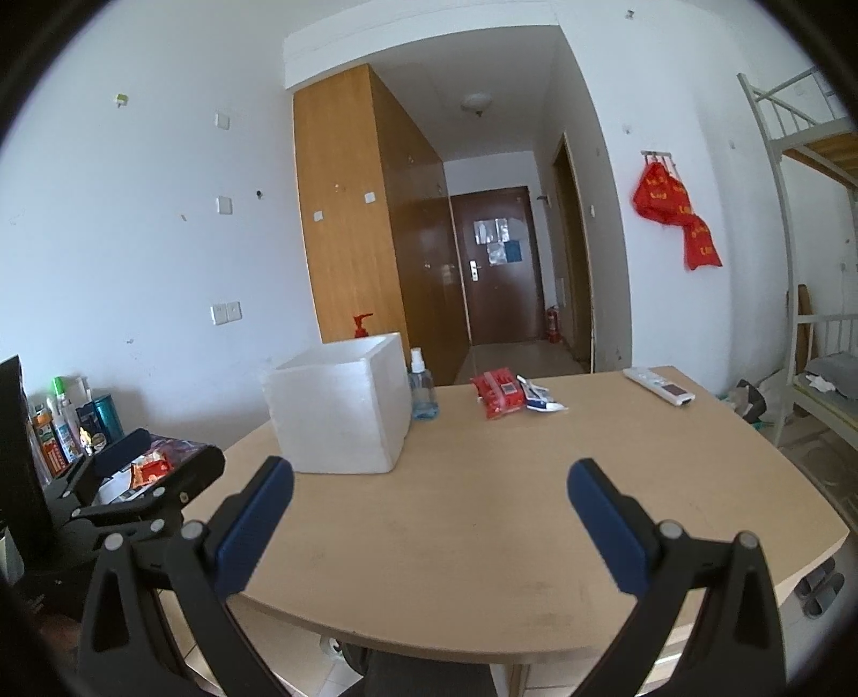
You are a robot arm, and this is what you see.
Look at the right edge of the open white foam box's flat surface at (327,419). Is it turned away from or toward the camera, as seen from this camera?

Toward the camera.

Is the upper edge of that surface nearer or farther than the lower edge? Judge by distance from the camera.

Nearer.

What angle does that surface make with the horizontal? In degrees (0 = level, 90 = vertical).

89°.

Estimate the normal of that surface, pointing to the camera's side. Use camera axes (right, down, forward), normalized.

[-0.14, 0.24, -0.96]

